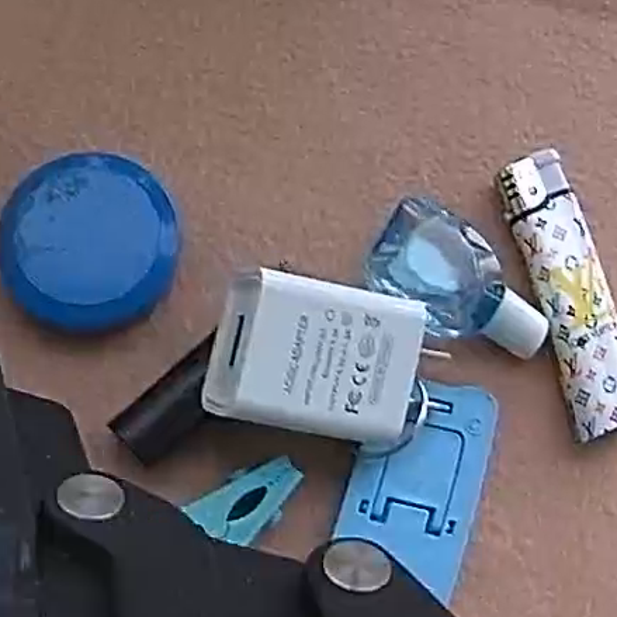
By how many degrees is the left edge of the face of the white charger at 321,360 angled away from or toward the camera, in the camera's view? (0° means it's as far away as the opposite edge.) Toward by 27 deg.
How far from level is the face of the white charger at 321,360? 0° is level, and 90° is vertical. 22 deg.
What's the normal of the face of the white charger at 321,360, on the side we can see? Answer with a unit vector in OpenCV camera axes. [0.43, 0.00, -0.90]
